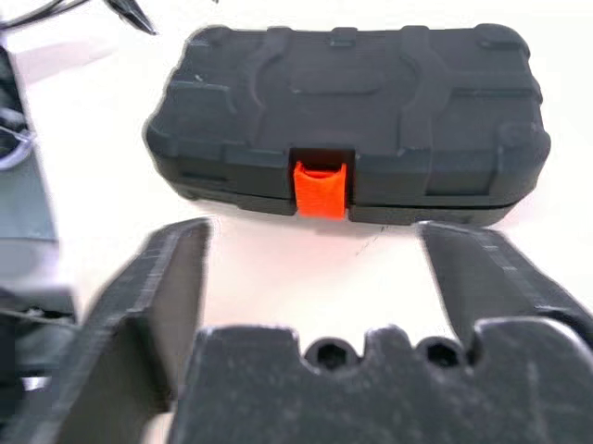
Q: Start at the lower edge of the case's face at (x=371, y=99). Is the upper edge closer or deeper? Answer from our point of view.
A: Deeper.
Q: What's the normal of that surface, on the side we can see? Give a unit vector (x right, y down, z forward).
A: (-0.11, -0.51, -0.86)
